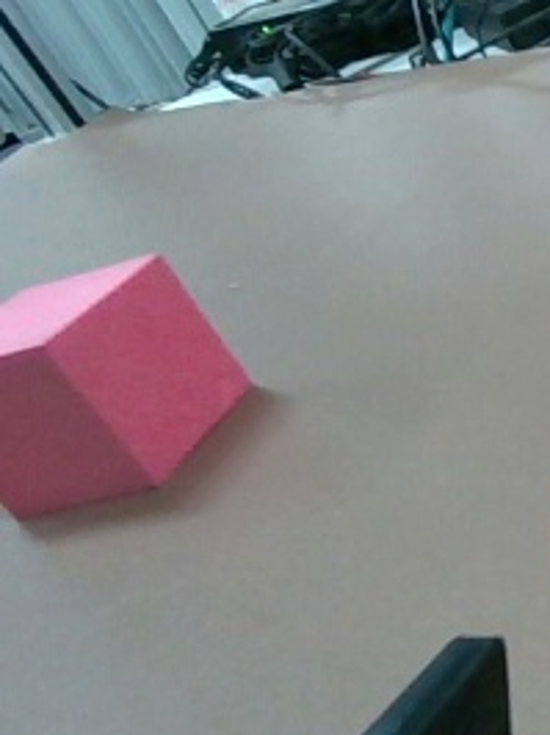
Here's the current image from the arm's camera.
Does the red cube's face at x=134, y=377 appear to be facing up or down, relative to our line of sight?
Up
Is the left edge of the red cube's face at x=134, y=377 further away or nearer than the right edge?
Nearer
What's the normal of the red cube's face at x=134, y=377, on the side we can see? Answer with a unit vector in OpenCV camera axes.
x=0.75, y=-0.20, z=-0.62
